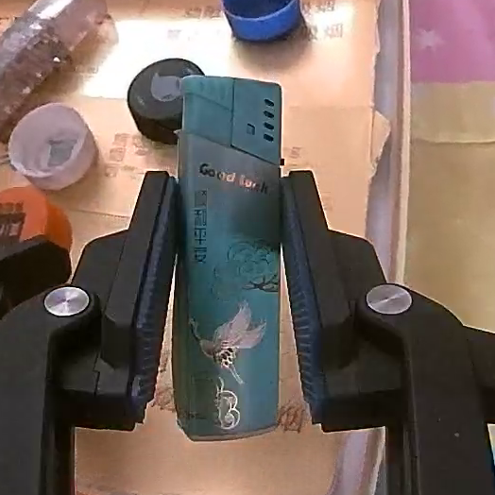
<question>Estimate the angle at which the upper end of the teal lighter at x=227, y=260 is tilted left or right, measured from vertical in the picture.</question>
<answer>1° right</answer>
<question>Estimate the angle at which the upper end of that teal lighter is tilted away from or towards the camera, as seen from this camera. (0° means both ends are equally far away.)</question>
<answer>2° away from the camera</answer>
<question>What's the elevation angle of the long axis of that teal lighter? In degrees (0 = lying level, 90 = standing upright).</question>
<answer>21°</answer>
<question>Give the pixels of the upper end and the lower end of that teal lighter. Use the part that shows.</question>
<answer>x=230, y=76 and x=224, y=440</answer>
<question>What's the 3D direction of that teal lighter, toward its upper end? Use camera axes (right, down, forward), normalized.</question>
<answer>[0.01, -1.00, 0.05]</answer>
